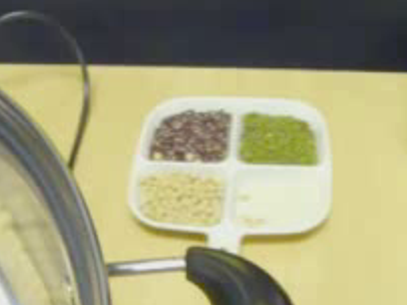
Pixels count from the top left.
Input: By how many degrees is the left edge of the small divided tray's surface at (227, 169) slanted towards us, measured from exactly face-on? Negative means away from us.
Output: -1
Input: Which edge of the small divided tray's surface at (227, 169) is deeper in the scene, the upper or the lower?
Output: Upper.
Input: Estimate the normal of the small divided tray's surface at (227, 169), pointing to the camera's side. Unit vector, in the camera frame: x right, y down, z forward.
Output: x=-0.04, y=-0.68, z=-0.73
